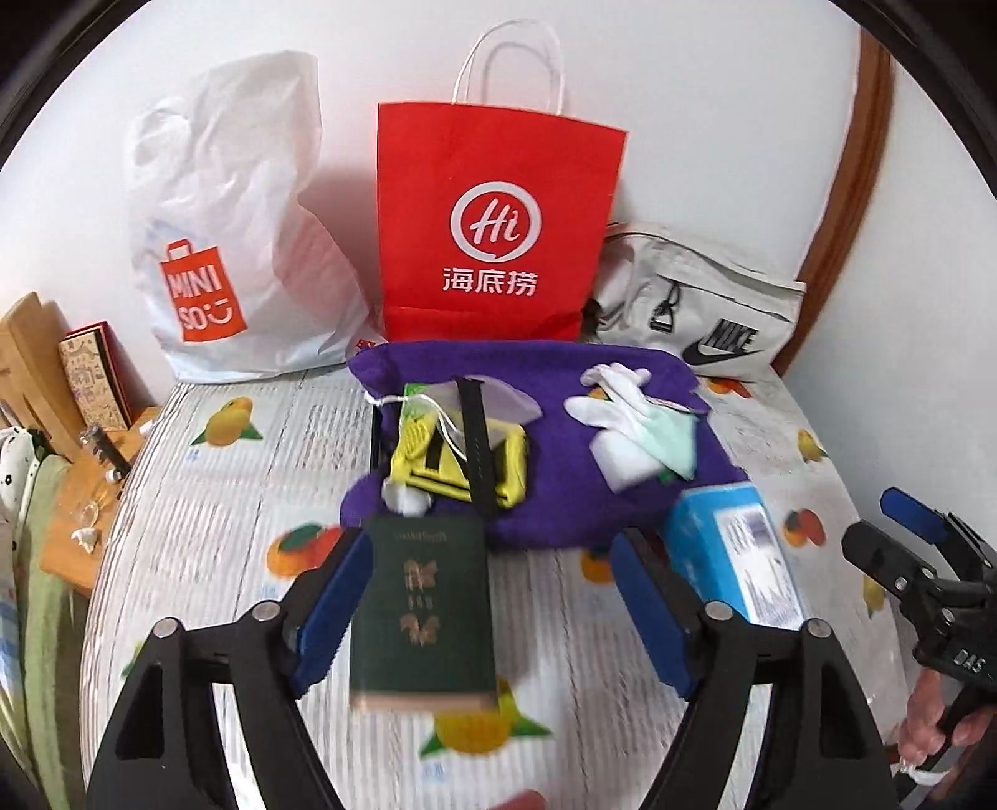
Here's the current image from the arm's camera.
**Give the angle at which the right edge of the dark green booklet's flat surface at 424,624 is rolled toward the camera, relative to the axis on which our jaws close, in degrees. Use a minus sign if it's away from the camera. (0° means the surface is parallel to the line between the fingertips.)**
-6

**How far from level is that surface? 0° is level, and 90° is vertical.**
1°

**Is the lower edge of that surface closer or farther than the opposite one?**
Closer

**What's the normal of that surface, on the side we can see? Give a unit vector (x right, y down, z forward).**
(0.13, -0.69, -0.71)

